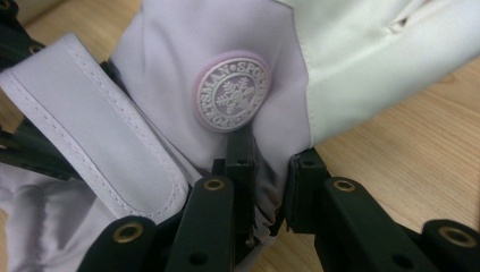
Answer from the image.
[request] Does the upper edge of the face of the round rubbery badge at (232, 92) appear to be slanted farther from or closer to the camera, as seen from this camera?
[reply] closer
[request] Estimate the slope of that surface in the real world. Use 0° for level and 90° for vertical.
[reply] 59°
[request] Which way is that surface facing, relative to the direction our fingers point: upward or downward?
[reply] down
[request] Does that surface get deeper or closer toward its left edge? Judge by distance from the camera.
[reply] closer
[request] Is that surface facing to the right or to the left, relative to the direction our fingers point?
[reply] right
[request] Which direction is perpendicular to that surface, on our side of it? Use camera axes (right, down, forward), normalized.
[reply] [0.25, 0.56, -0.79]
